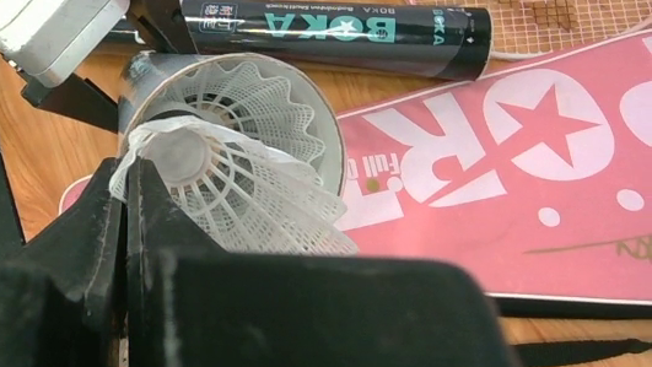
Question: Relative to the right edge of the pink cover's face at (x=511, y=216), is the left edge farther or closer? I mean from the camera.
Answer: closer

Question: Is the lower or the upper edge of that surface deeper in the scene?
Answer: upper

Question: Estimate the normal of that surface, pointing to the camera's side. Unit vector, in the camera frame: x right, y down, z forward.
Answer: [0.17, -0.30, -0.94]

